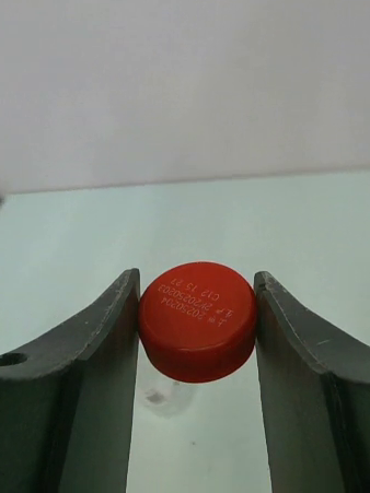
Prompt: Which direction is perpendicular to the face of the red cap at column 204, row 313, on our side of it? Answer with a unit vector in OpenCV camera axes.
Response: (-0.12, -0.73, -0.68)

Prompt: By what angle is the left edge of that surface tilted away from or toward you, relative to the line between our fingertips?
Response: away by 5°

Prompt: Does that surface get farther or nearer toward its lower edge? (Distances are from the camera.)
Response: nearer

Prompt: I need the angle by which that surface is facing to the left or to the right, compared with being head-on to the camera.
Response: left by 7°

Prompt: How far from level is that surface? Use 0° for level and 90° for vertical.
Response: 15°

